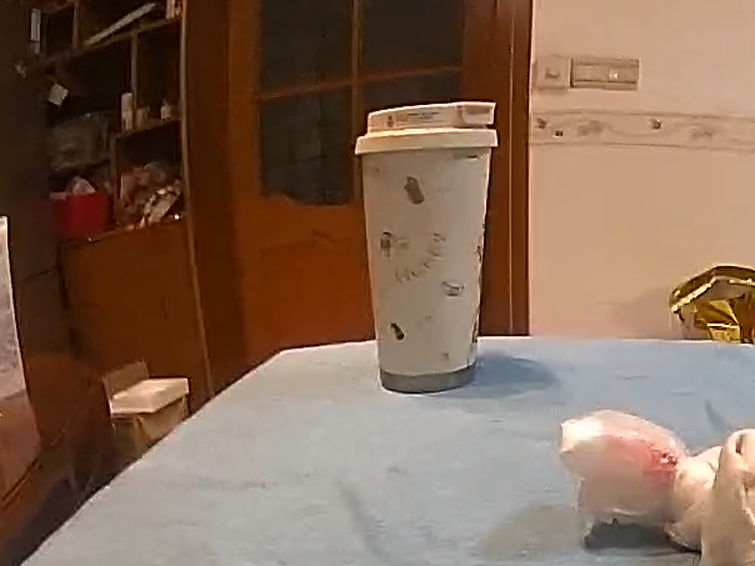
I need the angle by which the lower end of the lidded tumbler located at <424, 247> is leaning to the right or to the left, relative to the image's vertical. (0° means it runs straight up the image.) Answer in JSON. {"direction": "none", "degrees": 0}
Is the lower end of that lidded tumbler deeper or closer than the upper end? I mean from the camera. deeper
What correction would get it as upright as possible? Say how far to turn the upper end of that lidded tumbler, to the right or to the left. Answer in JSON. {"turn": "left", "degrees": 1}
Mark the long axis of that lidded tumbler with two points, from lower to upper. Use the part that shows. <428, 393> and <427, 102>
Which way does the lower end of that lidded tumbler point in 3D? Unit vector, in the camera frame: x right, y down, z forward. (0.07, 0.97, 0.22)
